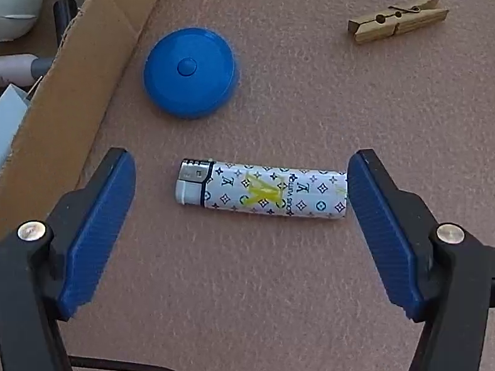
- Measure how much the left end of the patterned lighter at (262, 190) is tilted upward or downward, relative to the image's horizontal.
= 6° up
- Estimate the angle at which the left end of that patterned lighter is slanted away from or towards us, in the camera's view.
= 6° away
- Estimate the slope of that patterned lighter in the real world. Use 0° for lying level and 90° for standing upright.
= 1°
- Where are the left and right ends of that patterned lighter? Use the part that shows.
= (176, 180) and (348, 196)
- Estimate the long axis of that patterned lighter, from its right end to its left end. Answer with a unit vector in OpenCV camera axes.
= [-0.98, -0.11, 0.14]
